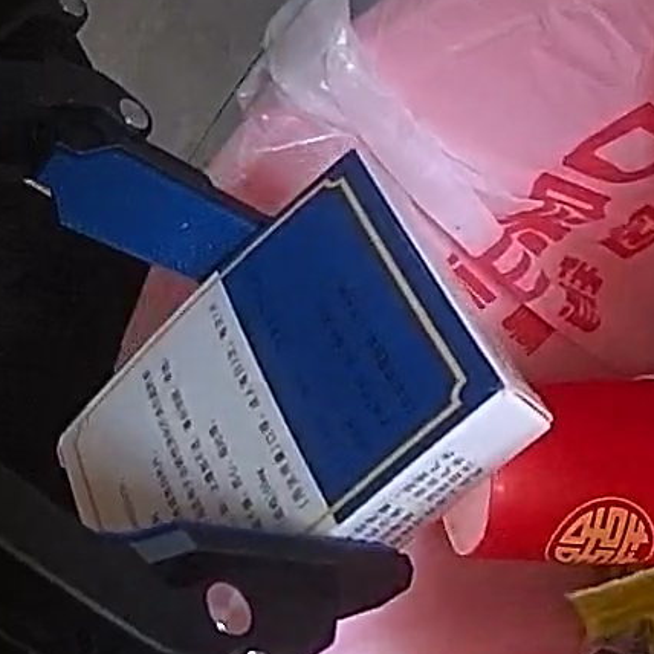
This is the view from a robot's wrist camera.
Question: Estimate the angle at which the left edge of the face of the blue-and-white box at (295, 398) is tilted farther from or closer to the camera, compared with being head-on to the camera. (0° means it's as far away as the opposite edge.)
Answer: Farther by 37 degrees

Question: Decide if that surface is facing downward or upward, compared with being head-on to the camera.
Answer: Up

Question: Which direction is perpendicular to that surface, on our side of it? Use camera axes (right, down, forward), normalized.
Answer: [-0.54, -0.35, -0.76]

